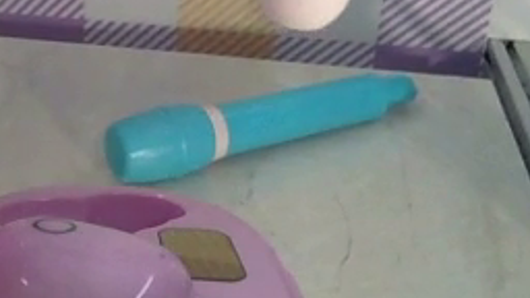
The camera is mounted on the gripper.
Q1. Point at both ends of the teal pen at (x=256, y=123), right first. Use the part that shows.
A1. (x=414, y=85) and (x=106, y=158)

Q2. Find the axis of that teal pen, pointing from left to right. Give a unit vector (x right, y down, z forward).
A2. x=0.80, y=-0.21, z=0.56

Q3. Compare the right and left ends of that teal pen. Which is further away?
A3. The right end

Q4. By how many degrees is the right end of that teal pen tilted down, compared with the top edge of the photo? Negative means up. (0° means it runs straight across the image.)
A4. -13

